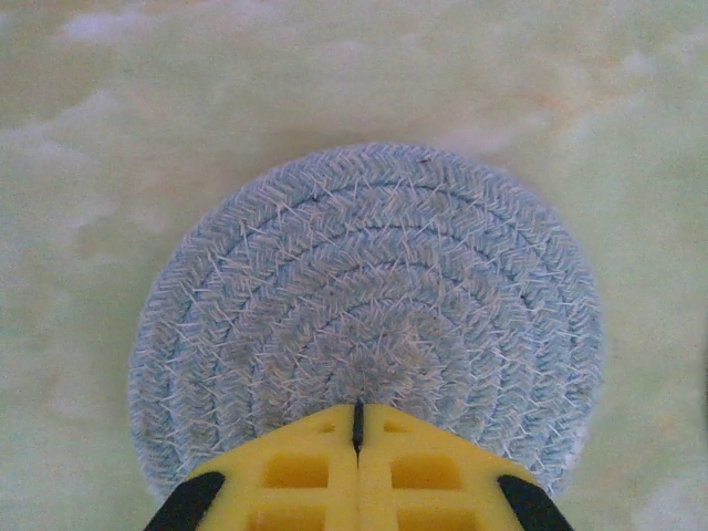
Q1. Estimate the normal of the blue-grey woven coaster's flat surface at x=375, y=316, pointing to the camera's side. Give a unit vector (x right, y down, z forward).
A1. [0.11, 0.19, -0.98]

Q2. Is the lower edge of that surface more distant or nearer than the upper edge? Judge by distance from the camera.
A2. More distant.

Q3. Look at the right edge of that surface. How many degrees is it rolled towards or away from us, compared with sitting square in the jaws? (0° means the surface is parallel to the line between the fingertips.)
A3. 8° away.

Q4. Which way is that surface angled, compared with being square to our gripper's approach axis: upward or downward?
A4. Up.

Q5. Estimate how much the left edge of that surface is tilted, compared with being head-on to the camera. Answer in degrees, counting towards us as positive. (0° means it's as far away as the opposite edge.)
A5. 10

